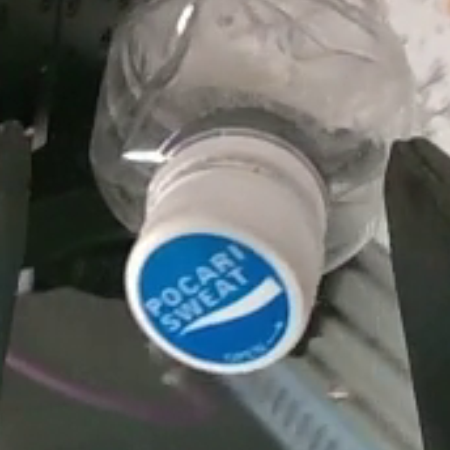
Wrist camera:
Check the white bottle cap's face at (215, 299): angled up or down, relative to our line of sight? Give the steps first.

Normal (right, down, forward): (-0.22, 0.51, -0.83)
Result: Down

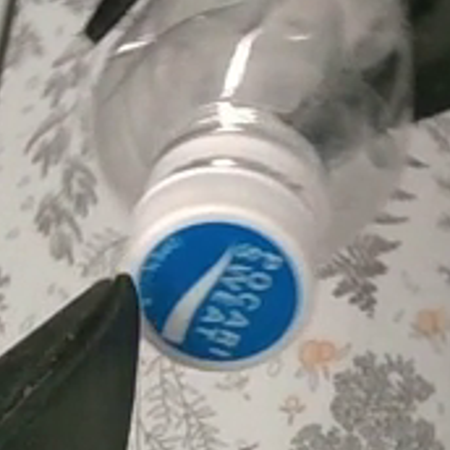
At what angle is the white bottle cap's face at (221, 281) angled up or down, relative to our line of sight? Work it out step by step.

Normal (right, down, forward): (-0.05, 0.47, -0.88)
Result: 31° down

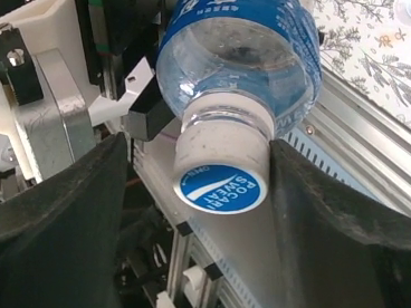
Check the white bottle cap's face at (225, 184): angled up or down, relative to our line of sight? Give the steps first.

Normal (right, down, forward): (-0.16, 0.71, -0.69)
Result: Down

